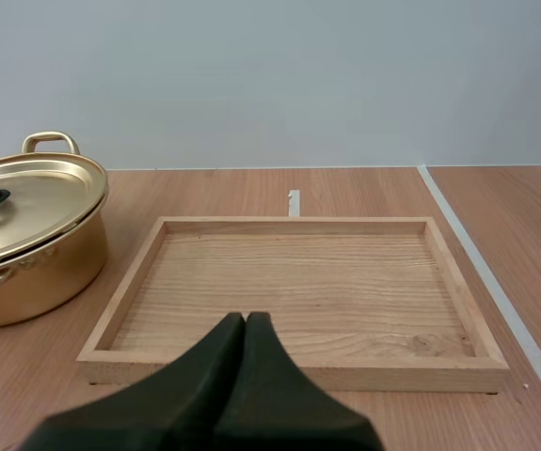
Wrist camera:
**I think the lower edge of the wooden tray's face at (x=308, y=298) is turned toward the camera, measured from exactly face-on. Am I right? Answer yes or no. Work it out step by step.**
Normal (right, down, forward): [-0.05, -0.81, -0.58]
Result: yes

